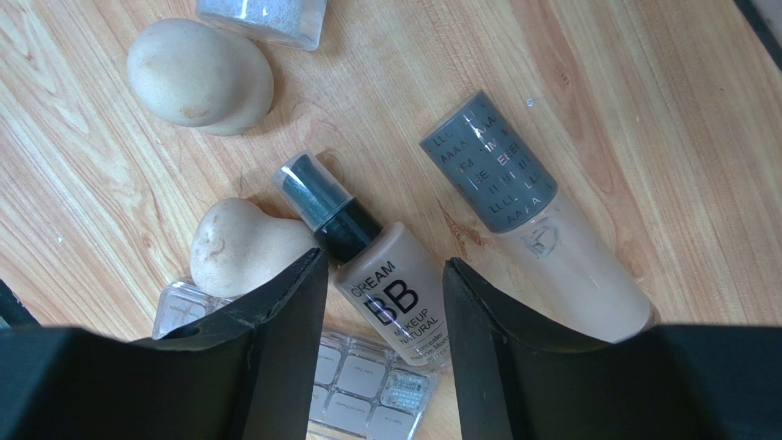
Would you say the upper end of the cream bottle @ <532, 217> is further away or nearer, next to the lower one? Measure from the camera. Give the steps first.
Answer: Ends: upper <450, 112>; lower <626, 339>
Axis, lower to upper (right, down, forward): x=-0.64, y=-0.74, z=-0.19
Result: nearer
